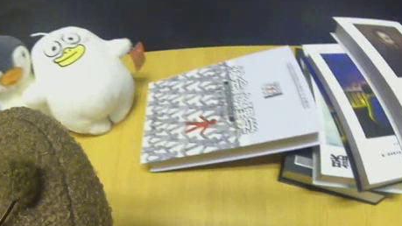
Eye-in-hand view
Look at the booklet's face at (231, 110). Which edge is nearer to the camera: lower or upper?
lower

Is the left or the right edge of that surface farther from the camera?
left

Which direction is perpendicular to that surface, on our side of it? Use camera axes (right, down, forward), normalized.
x=-0.36, y=-0.58, z=-0.73

